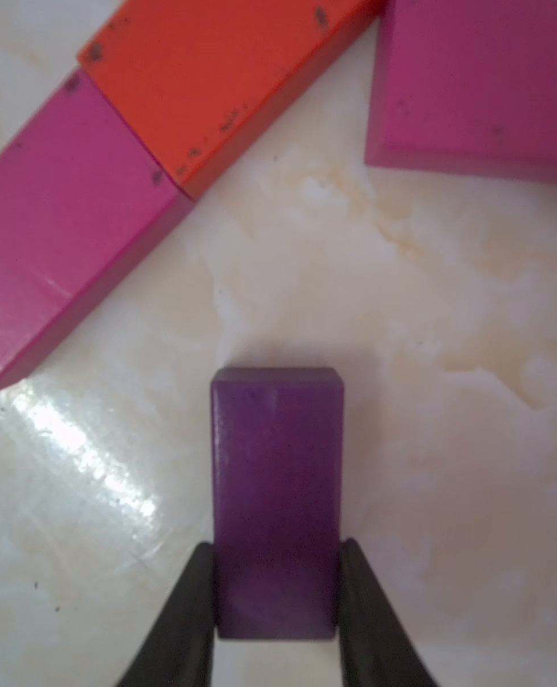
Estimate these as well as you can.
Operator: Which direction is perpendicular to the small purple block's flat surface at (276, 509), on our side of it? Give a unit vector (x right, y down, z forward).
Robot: [0.03, 0.13, -0.99]
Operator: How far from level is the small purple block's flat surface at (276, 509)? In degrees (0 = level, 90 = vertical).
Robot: 2°
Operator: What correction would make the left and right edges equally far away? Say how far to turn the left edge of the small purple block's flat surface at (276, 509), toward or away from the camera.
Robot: Turn it 2° away from the camera
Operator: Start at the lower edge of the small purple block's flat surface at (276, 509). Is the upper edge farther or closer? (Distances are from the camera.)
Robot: Closer
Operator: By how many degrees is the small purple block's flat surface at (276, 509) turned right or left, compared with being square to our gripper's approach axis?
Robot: 1° right
